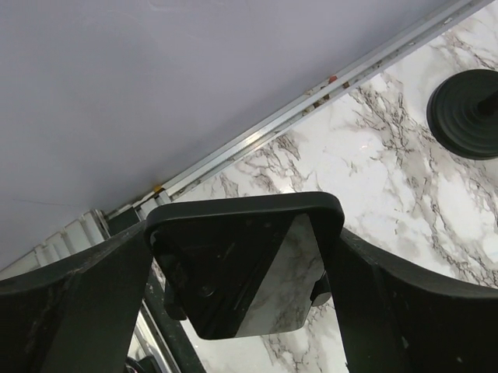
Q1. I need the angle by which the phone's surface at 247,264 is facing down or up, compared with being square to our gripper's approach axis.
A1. 7° up.

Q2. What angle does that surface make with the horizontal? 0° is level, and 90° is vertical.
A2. 56°.

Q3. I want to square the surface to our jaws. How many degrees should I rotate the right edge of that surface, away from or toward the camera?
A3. Turn it 6° toward the camera.

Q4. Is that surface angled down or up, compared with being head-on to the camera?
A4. Down.

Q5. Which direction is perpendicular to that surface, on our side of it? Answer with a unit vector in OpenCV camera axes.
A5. x=0.10, y=0.67, z=-0.73

